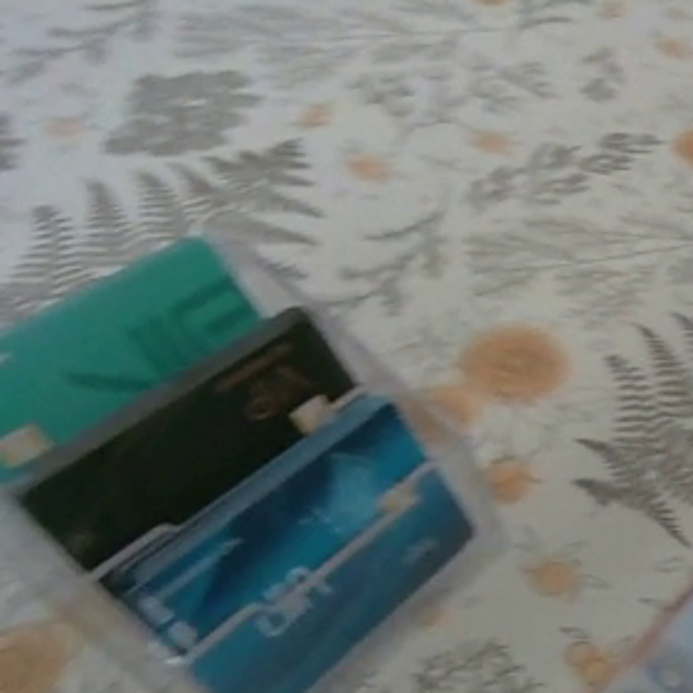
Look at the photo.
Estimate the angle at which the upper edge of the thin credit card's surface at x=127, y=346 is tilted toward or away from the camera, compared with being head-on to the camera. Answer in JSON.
{"direction": "away", "degrees": 8}
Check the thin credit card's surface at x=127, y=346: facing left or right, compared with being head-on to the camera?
right
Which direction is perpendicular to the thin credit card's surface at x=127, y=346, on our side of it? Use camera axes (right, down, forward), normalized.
[0.39, -0.13, -0.91]
